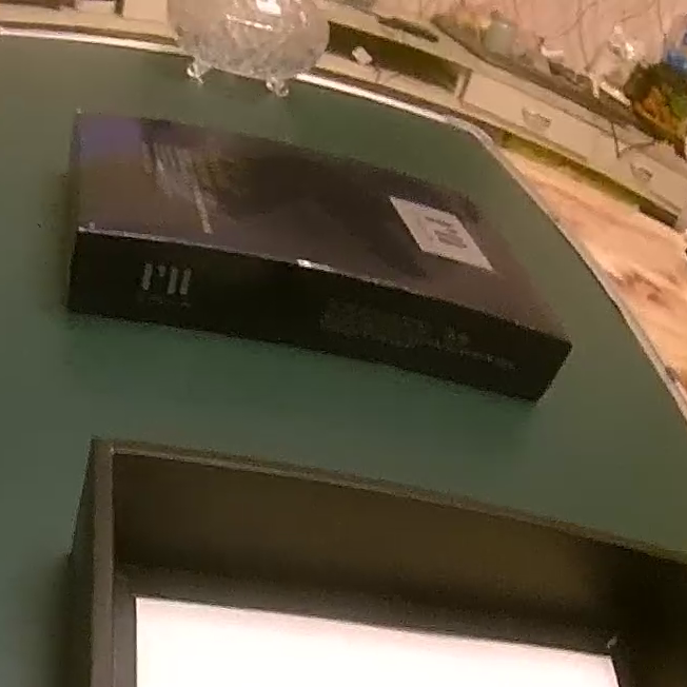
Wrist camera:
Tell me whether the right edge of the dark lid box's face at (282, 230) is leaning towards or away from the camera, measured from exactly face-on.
away
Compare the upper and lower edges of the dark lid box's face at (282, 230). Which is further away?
upper
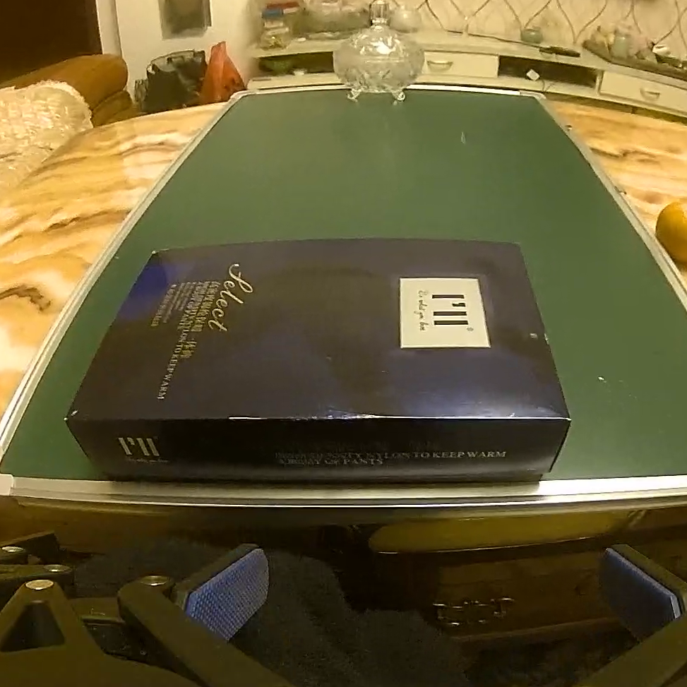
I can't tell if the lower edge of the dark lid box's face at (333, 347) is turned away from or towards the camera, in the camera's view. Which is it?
towards
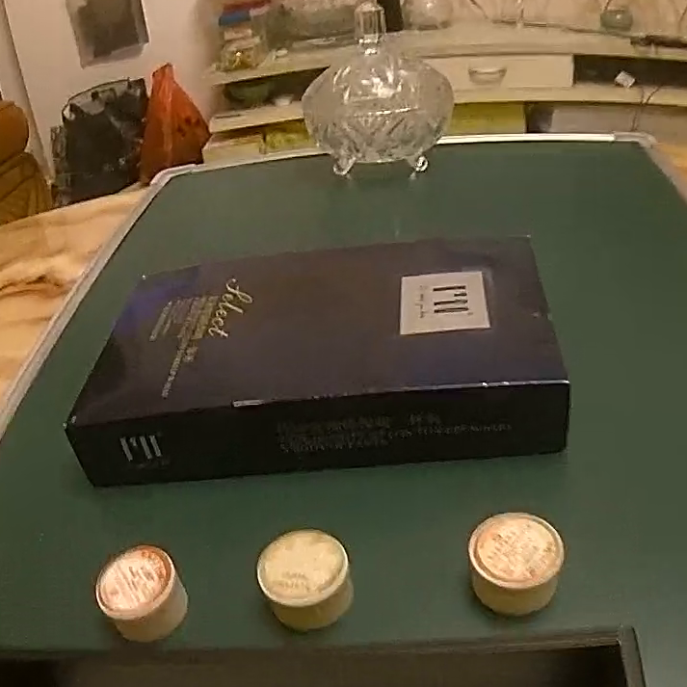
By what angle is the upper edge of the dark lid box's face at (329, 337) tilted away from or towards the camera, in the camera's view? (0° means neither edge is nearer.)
56° away
